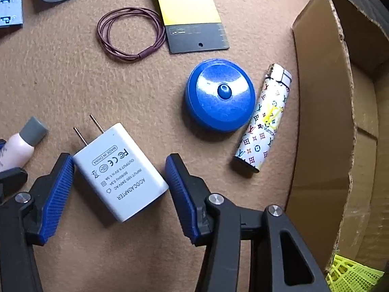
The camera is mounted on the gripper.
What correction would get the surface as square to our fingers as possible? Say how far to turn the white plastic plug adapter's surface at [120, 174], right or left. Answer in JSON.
{"turn": "right", "degrees": 7}

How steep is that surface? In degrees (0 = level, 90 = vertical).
1°

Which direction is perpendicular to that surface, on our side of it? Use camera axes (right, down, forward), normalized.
(0.25, -0.10, -0.96)

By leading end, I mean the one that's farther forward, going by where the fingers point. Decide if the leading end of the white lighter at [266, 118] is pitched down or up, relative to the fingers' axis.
Up

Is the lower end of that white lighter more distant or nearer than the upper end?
Nearer

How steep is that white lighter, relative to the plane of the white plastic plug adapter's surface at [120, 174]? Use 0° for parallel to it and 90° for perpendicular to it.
0°

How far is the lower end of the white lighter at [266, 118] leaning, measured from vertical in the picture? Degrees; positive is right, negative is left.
-20

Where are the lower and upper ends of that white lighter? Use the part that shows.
[244, 168] and [282, 65]

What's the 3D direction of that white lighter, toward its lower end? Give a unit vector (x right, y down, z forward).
(-0.49, 0.84, -0.21)

